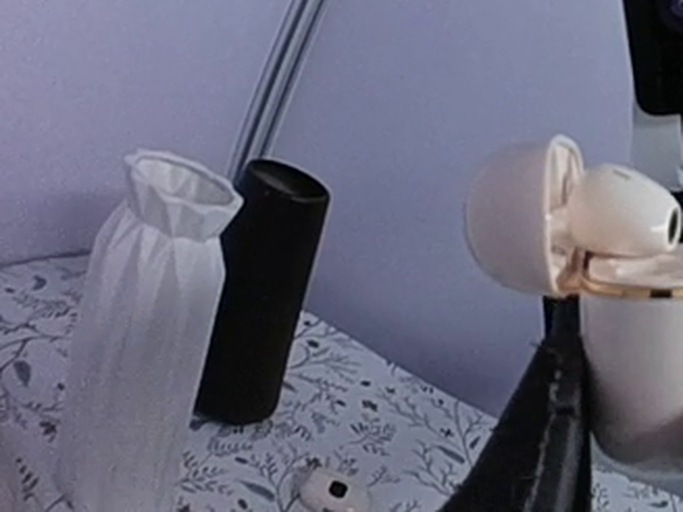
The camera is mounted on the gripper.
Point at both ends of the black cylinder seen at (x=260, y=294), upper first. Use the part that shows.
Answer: (x=292, y=166) and (x=236, y=425)
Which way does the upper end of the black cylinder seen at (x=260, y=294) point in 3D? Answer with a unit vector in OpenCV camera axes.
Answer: [0.26, -0.90, -0.34]
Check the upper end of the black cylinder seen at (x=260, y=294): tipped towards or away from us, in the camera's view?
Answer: Towards
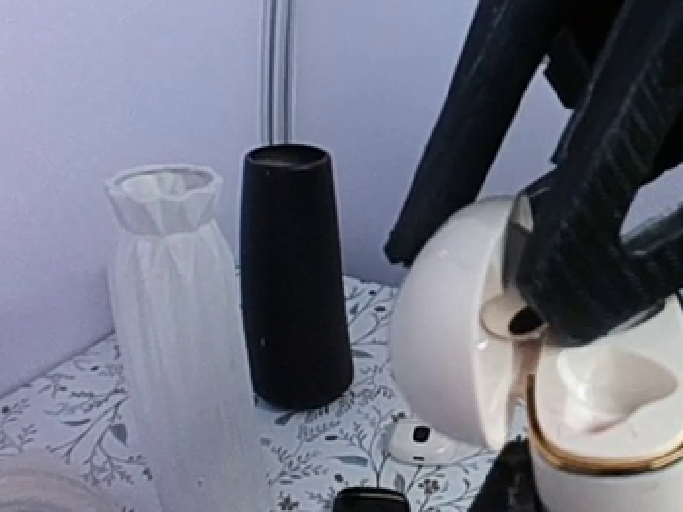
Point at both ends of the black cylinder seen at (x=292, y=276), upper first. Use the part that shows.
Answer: (x=286, y=145) and (x=306, y=408)
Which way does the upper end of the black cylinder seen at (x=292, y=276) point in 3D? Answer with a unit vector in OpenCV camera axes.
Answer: [-0.03, -0.94, -0.34]
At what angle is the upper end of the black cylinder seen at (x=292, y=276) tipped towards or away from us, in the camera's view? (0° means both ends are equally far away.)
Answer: 22 degrees towards
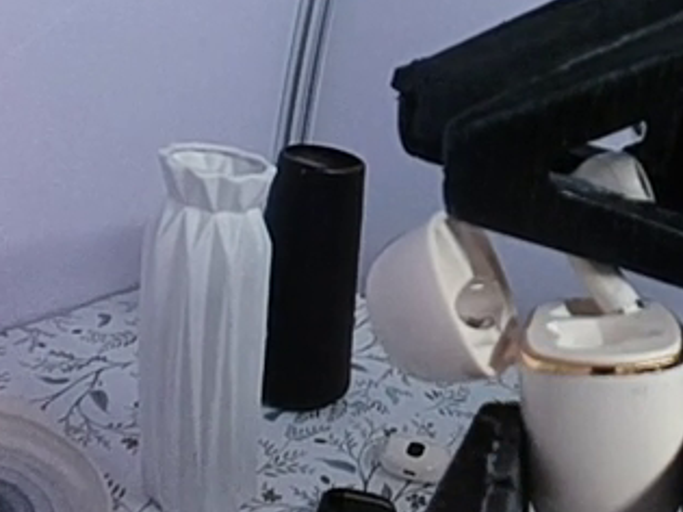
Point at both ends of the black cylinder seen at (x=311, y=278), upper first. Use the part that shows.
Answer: (x=318, y=146) and (x=309, y=411)
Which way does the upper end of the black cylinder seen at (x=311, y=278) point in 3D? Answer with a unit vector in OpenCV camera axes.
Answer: [0.06, -0.95, -0.32]
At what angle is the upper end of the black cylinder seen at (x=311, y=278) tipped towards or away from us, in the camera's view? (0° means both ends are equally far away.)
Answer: 21 degrees towards
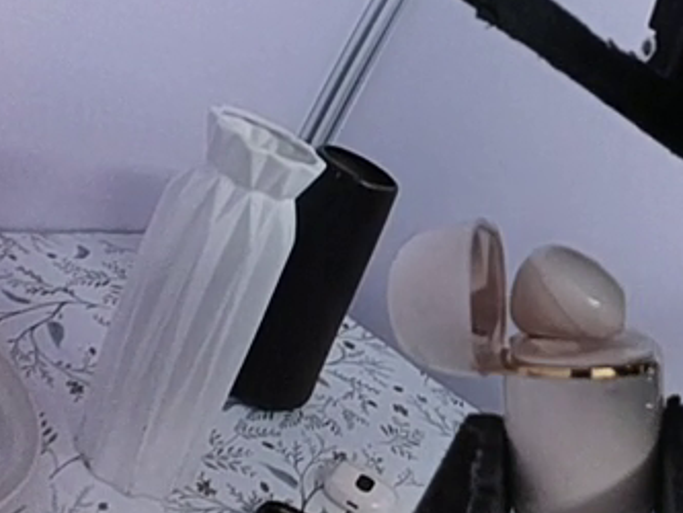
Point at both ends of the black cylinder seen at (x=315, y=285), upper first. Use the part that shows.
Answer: (x=362, y=157) and (x=272, y=415)
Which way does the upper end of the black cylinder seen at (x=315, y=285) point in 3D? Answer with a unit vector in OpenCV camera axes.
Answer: [0.34, -0.89, -0.31]
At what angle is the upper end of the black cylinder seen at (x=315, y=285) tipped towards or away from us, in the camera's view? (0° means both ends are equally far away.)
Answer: 22 degrees towards
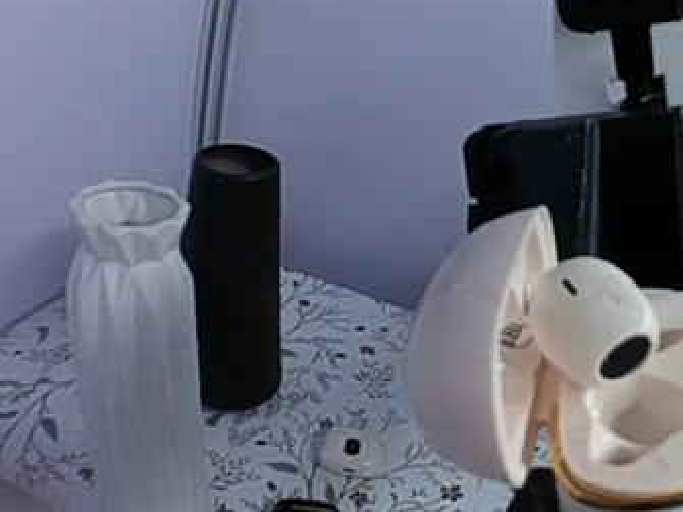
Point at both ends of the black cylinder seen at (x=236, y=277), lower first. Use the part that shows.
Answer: (x=243, y=409) and (x=239, y=145)
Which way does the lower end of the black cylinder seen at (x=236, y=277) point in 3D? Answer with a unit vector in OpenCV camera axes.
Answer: [-0.06, 0.91, 0.41]
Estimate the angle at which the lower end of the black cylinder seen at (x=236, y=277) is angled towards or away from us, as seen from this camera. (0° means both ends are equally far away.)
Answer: 27 degrees away
